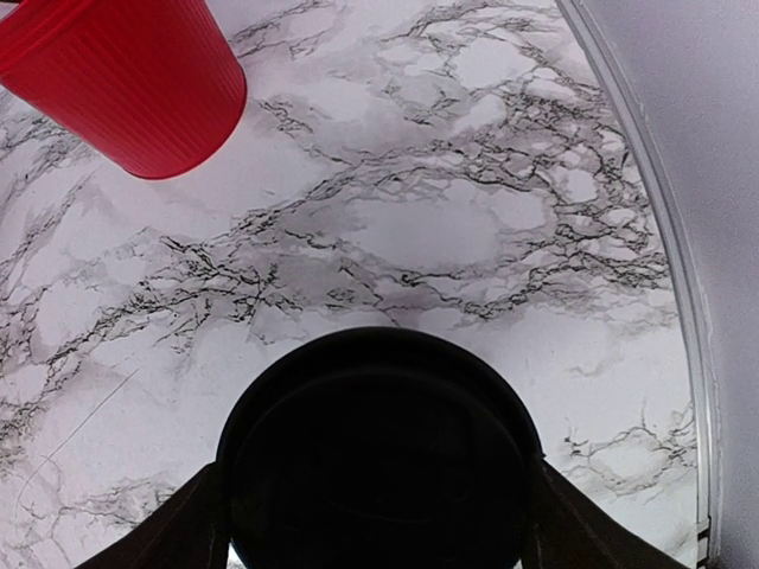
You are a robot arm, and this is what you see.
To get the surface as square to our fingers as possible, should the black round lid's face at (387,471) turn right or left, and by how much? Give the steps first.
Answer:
Normal (right, down, forward): [-0.05, -0.18, -0.98]
Fingers: [-0.03, -0.44, 0.90]
Result: turn it right by 5 degrees
